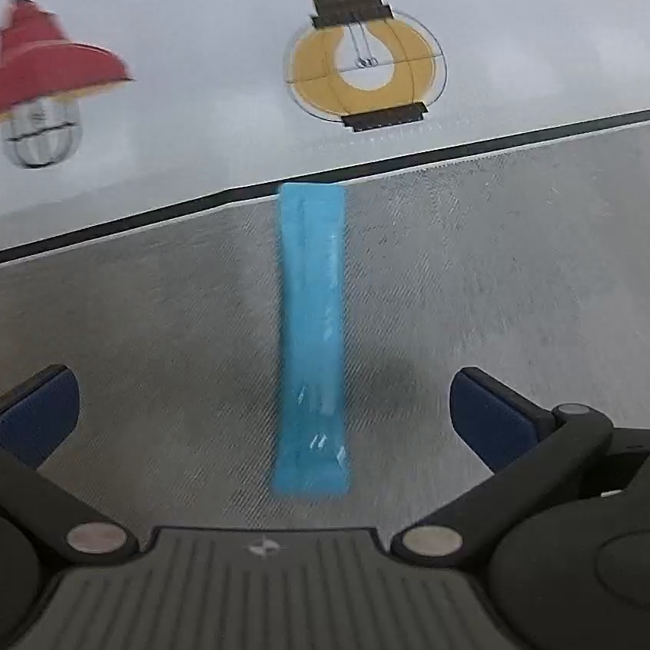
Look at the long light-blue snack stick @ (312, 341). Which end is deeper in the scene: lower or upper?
upper
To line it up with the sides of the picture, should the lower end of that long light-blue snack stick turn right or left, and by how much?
turn it right by 1°
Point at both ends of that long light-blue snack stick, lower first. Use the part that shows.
(308, 497) and (313, 183)
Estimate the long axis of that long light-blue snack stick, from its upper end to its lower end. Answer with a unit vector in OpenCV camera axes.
[0.00, 0.98, -0.19]
